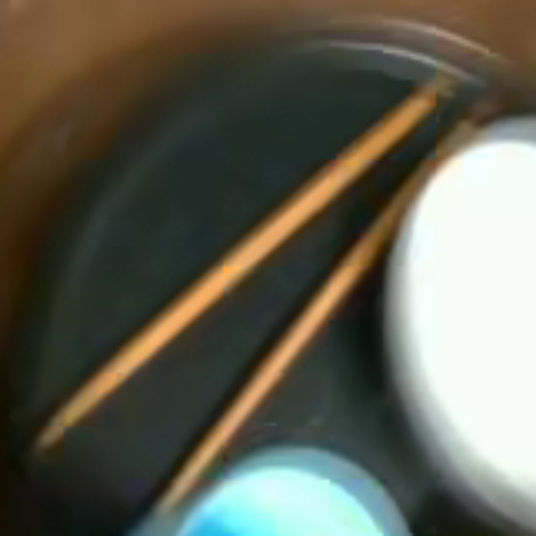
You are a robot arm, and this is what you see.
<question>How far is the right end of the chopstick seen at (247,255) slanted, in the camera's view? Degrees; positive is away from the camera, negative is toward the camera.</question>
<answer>38</answer>
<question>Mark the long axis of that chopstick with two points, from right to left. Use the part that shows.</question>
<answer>(448,79) and (31,444)</answer>
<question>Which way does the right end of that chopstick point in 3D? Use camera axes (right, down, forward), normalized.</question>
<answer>(0.60, -0.55, 0.58)</answer>
